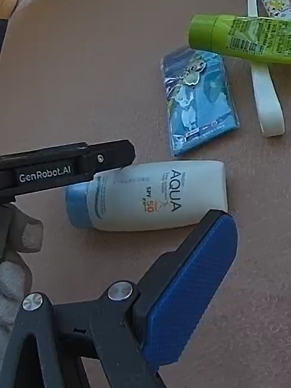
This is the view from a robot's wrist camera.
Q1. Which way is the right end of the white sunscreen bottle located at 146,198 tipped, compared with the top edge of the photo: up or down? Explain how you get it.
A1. Ends: right 228,184; left 66,209
Result: Up.

